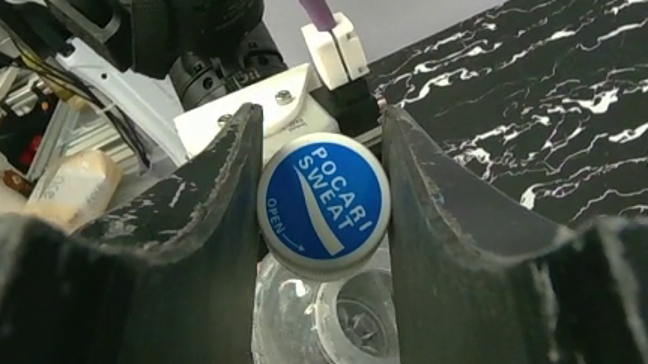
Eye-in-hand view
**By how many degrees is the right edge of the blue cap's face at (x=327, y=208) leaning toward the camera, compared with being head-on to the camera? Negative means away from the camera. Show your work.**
Normal (right, down, forward): x=-0.04, y=-0.21, z=-0.98
Result: 2

